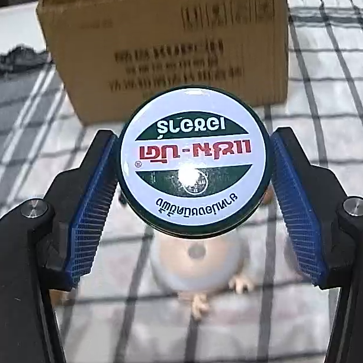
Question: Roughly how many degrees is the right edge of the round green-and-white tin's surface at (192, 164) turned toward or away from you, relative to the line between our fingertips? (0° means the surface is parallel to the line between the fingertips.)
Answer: 0°

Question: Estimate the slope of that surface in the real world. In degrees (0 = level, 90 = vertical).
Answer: 23°

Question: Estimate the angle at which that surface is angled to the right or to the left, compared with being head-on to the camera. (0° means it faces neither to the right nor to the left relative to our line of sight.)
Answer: 0°

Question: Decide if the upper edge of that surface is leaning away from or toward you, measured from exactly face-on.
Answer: away from me

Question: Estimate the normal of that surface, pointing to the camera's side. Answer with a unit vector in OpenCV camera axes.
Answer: [-0.03, -0.21, -0.98]

